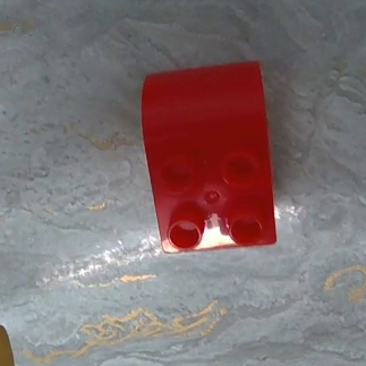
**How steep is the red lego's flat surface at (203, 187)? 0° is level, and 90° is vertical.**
5 degrees.

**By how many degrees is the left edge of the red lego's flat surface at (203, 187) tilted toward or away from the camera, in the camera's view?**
Away from the camera by 5 degrees.

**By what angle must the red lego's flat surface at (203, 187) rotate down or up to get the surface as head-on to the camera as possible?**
Turn it up by 15 degrees.

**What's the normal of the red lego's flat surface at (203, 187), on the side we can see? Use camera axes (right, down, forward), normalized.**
[-0.12, 0.25, -0.96]

